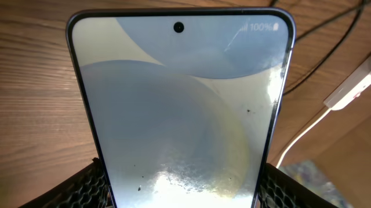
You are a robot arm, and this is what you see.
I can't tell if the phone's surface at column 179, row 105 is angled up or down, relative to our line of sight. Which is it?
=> Down
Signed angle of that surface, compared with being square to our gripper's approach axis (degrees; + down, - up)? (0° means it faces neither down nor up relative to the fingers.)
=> 0
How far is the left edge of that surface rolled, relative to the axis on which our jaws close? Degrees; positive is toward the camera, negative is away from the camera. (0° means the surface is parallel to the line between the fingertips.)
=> 0
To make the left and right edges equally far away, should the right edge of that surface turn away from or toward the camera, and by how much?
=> Turn it away from the camera by 2°
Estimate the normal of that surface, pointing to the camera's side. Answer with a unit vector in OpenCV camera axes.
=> (0.00, 0.44, -0.90)
